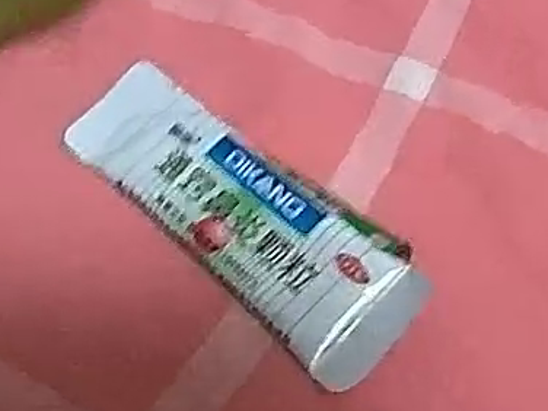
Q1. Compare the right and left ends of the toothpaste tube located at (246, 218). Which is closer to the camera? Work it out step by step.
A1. Ends: right (392, 346); left (100, 91)
Axis, left to right (right, down, forward): x=0.63, y=0.53, z=-0.57
Result: right

